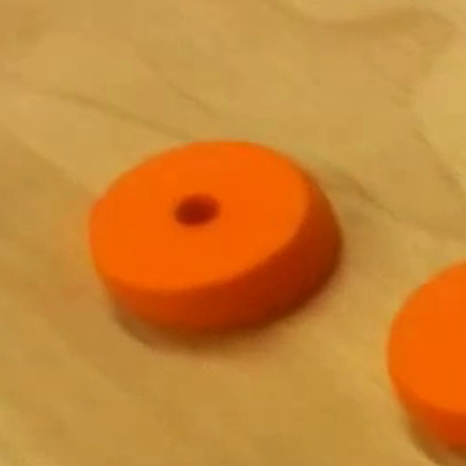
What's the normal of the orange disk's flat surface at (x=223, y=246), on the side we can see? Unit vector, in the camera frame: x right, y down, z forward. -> [-0.40, -0.69, -0.61]
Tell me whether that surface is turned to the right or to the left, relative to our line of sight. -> Left.
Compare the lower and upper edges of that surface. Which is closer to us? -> Lower.
